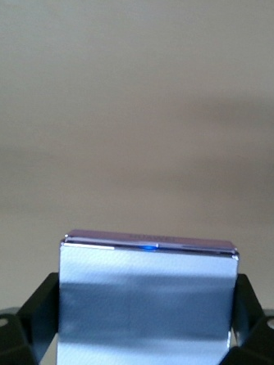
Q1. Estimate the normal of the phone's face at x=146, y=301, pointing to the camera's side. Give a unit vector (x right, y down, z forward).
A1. (-0.11, 0.16, -0.98)

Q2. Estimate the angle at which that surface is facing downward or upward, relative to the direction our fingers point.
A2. 0 deg.

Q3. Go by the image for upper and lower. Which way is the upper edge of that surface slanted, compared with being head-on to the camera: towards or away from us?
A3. Towards.

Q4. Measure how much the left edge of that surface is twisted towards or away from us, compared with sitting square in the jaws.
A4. 1 deg away.

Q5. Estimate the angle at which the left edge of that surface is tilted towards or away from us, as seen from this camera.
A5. 5 deg away.

